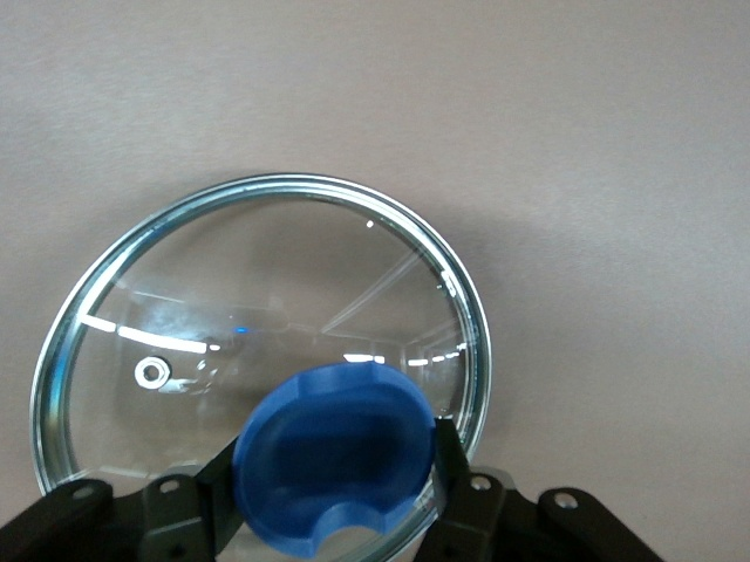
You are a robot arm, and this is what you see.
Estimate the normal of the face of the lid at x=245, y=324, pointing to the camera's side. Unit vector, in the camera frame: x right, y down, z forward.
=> x=0.15, y=0.18, z=-0.97
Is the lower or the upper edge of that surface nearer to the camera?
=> upper
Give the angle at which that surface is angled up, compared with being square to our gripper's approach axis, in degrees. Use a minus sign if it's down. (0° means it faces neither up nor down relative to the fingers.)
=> -6
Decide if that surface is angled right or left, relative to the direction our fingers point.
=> right
